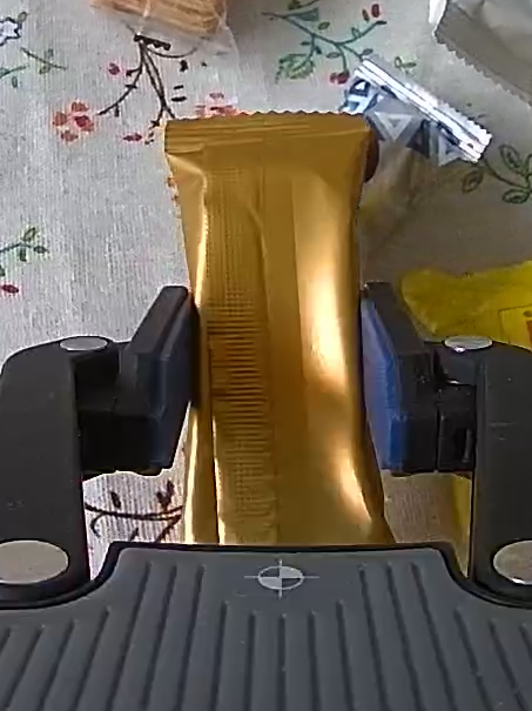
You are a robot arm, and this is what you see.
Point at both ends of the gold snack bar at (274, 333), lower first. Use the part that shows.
(290, 551) and (260, 113)
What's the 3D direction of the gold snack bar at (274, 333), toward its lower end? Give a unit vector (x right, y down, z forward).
(0.06, 0.95, -0.31)
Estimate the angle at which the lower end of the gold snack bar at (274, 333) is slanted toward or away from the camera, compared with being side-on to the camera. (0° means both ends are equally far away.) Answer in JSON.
{"direction": "toward", "degrees": 21}
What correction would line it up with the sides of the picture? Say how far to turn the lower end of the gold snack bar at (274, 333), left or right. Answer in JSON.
{"turn": "left", "degrees": 4}
